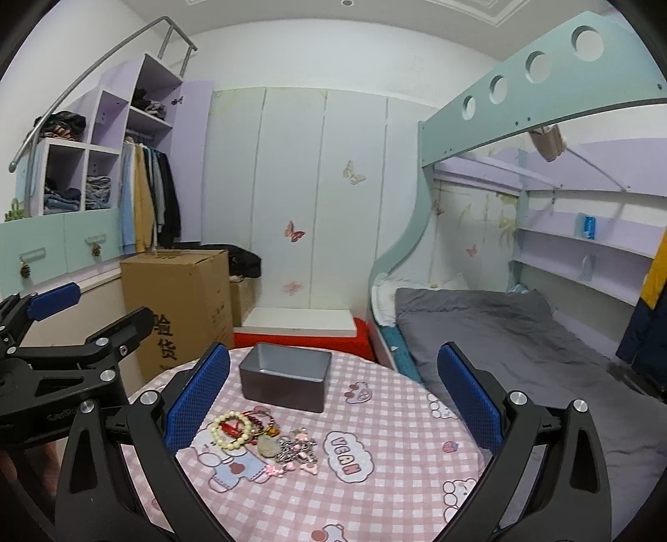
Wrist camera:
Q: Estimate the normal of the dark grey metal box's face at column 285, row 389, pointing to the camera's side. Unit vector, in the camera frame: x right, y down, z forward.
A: x=-0.11, y=0.20, z=-0.97
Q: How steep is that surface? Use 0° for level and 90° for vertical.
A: 88°
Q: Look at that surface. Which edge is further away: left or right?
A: left
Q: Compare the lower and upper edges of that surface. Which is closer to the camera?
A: upper
